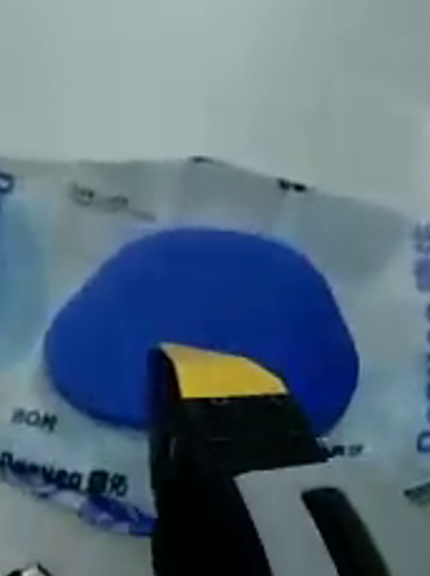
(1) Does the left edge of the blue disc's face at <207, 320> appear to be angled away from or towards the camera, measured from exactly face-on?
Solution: Towards
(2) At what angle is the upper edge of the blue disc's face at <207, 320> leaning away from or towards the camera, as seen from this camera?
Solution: 16 deg away
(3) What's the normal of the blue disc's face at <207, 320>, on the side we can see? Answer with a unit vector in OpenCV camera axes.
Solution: [0.21, -0.32, -0.92]
